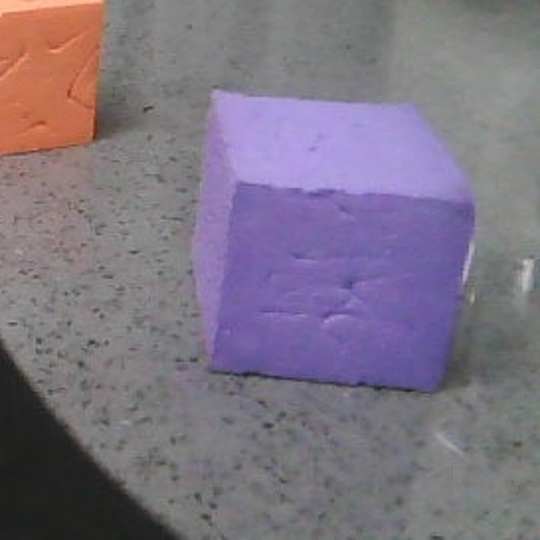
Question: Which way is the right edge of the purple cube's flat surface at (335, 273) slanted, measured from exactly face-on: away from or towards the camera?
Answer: away from the camera

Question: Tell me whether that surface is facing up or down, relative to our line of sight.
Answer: down

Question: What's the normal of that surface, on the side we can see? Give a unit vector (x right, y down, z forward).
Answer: x=0.13, y=0.51, z=-0.85

